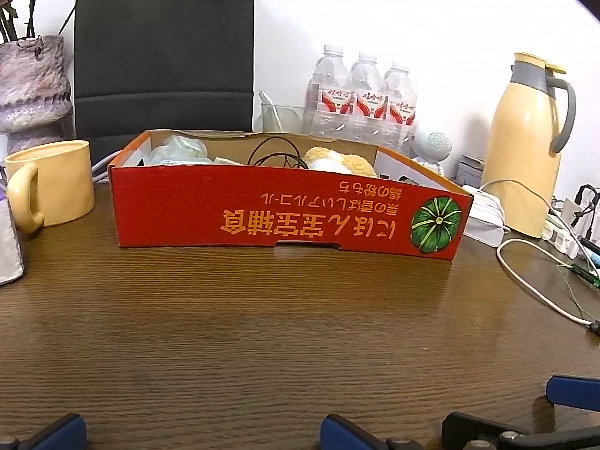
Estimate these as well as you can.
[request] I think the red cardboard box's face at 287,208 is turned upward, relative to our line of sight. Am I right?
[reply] No
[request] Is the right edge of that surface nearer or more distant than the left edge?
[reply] More distant
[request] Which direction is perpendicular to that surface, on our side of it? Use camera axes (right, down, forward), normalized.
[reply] (0.23, 0.42, -0.88)
